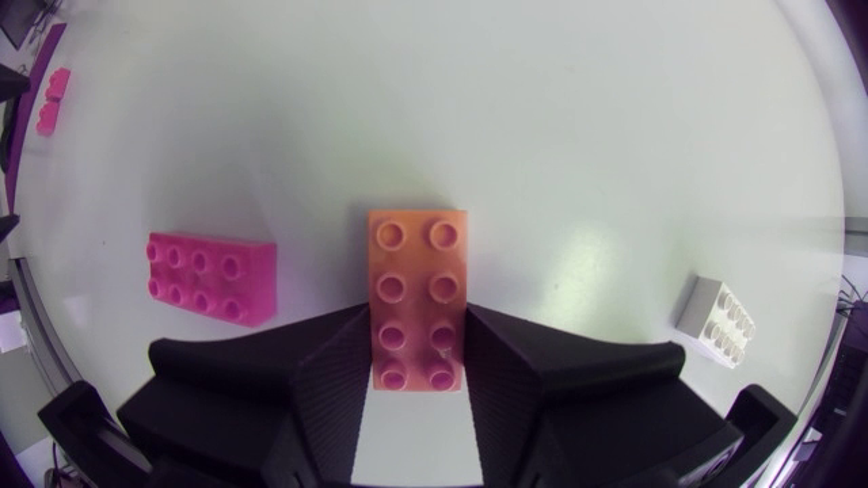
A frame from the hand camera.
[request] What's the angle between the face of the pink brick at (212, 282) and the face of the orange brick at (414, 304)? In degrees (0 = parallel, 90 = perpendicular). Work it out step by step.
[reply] Normal (right, down, forward): x=0.05, y=0.10, z=-0.99
Other normal: x=0.00, y=0.06, z=-1.00
Result: 4°
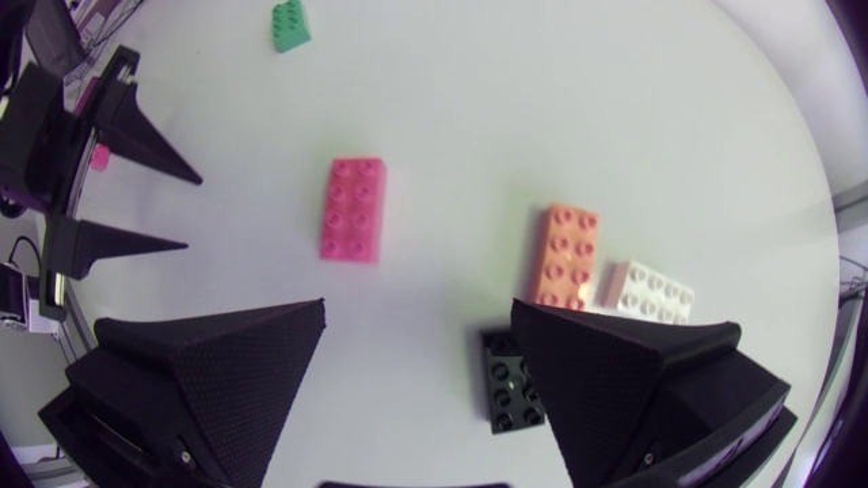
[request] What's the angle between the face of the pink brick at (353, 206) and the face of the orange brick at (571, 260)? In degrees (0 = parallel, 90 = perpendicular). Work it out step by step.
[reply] Normal (right, down, forward): x=-0.03, y=-0.12, z=-0.99
Other normal: x=-0.09, y=-0.13, z=-0.99
Result: 3°
